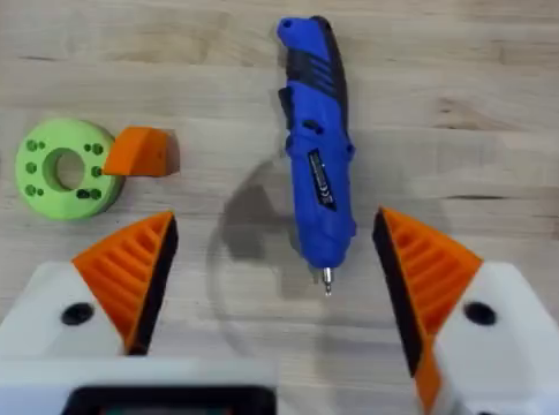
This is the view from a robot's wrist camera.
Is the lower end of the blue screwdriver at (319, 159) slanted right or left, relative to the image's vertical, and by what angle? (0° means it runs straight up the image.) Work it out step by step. Ends: lower (329, 295); upper (309, 14)
Result: right by 4°
